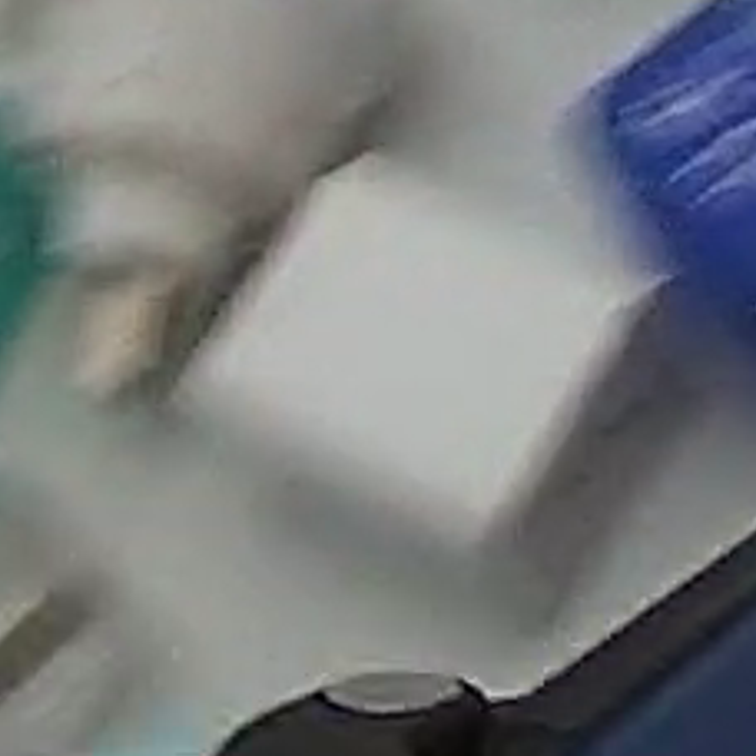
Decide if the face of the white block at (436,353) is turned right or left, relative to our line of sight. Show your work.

Normal (right, down, forward): (-0.36, -0.48, -0.80)
Result: Left.

